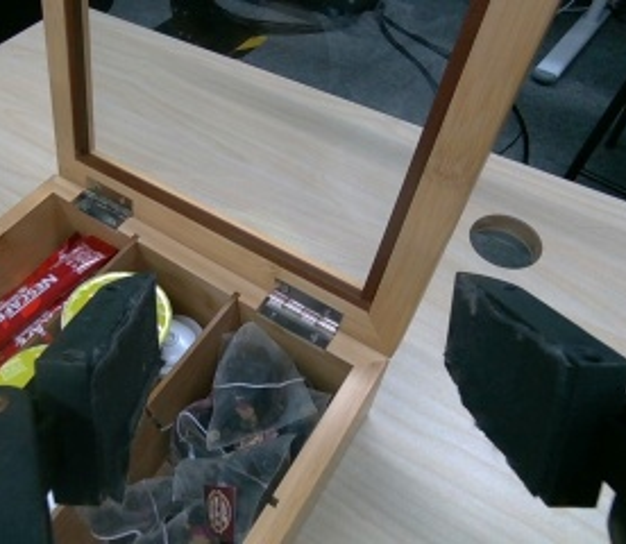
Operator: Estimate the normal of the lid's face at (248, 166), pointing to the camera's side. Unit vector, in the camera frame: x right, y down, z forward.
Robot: (-0.42, 0.38, -0.82)
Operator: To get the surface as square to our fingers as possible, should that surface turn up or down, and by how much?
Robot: Turn it 8° up
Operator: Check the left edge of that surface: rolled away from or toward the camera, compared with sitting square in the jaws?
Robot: Away from the camera
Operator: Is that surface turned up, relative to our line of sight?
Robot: No
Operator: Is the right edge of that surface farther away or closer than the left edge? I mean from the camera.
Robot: Closer
